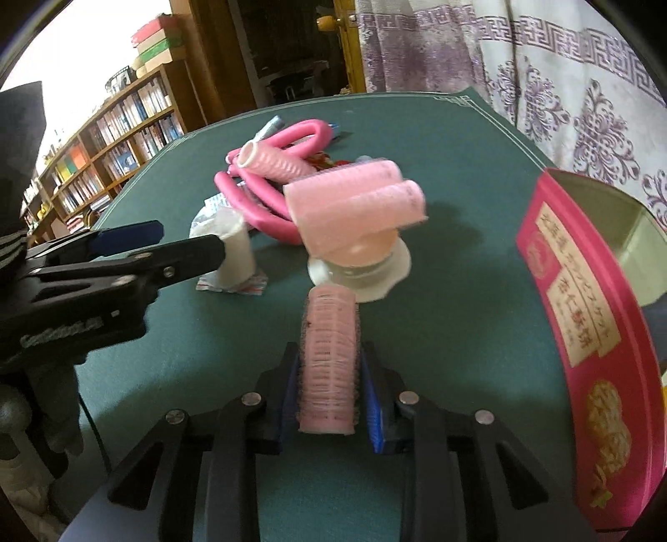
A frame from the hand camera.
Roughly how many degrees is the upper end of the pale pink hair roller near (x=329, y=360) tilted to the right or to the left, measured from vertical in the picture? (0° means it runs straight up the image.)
2° to the right
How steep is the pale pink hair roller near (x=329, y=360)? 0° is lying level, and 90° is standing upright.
2°
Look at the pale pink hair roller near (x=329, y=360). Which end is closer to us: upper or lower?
the lower end
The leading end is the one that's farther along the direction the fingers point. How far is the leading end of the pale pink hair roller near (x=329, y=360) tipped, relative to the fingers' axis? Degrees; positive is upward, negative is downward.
41
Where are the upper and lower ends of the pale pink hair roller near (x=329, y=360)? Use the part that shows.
(x=331, y=284) and (x=327, y=435)
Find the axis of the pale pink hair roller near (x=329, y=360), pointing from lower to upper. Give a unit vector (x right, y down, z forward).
(0.02, -0.80, 0.60)
